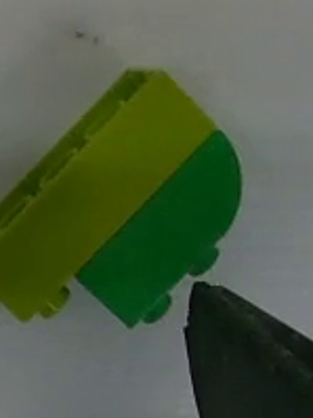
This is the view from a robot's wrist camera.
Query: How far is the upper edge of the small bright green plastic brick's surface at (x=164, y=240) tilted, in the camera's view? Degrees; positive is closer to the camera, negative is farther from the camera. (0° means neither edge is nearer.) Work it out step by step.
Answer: Normal (right, down, forward): (0.27, 0.19, -0.94)
Result: 13
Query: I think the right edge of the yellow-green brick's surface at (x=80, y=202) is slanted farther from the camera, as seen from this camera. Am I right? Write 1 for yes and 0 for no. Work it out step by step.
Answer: Normal (right, down, forward): (0.24, 0.16, -0.96)
Result: 1
